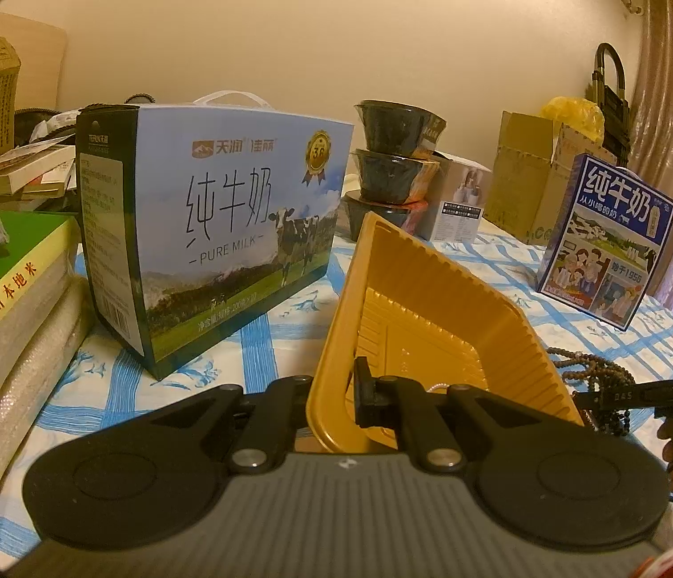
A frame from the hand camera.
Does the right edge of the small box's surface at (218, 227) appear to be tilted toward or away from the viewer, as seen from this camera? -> away from the viewer
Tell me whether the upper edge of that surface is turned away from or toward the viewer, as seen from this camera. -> toward the viewer
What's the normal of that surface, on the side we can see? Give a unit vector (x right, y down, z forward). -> [0.86, 0.36, -0.36]
